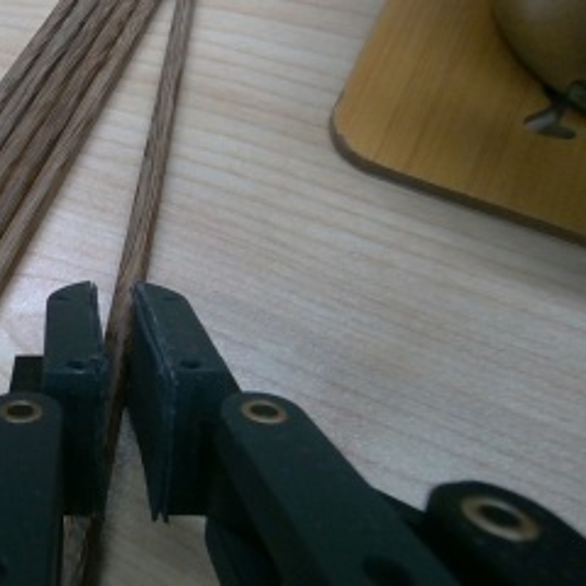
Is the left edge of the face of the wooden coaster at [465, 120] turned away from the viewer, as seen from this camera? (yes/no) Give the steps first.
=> Normal (right, down, forward): (0.24, -0.35, -0.91)
Result: No.
